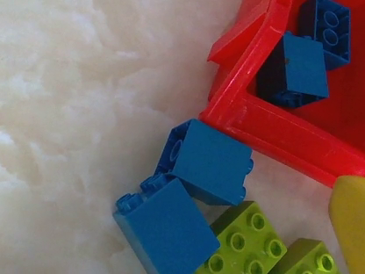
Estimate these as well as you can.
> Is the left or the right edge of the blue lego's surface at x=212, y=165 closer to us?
Left
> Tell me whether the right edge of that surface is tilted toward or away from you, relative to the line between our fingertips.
Away
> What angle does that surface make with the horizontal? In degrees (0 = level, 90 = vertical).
1 degree
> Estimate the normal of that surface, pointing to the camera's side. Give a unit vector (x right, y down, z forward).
(0.38, -0.17, -0.91)
